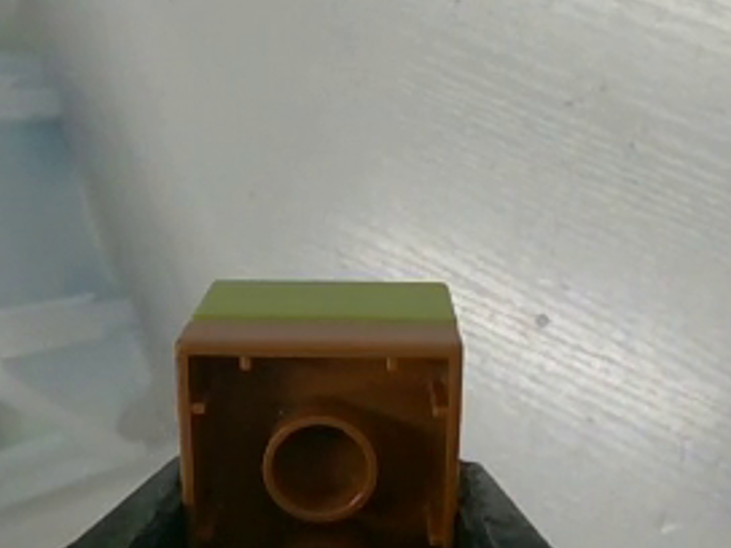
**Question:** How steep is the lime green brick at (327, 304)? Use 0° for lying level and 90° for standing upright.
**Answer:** 34°

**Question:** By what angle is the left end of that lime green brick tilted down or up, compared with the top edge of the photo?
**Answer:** 0°

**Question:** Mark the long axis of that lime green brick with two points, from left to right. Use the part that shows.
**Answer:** (197, 304) and (455, 304)

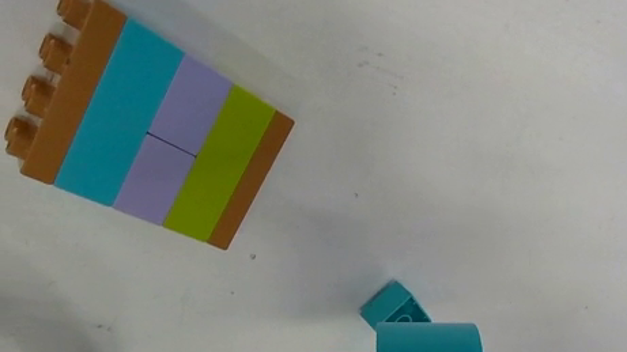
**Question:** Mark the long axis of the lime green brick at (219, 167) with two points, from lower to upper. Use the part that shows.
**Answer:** (180, 234) and (258, 98)

